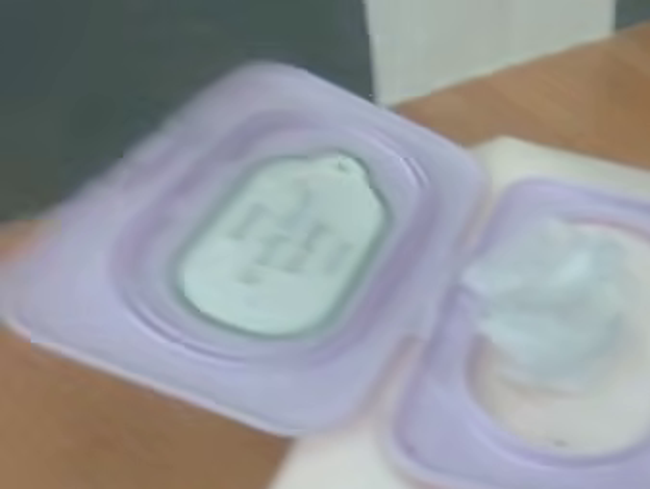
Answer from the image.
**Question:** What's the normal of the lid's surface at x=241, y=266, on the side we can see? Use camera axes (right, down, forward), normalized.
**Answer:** [0.04, -0.73, -0.68]

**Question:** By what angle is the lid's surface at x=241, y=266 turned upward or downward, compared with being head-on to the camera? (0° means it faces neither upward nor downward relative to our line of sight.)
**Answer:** up by 45 deg

